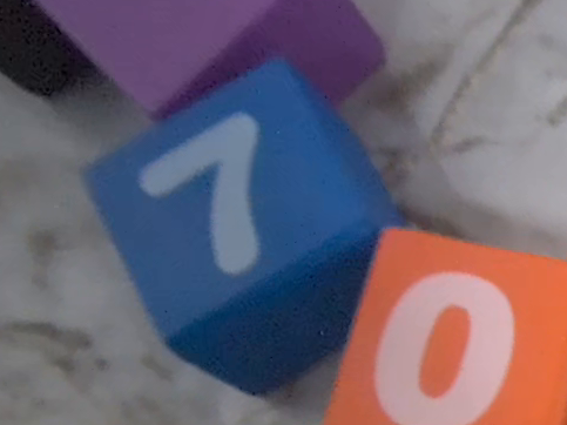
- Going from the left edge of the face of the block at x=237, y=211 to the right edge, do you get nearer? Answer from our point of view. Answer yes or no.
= yes
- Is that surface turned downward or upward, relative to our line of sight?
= upward
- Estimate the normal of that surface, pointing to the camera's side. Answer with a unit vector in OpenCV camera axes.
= (-0.57, -0.47, -0.68)
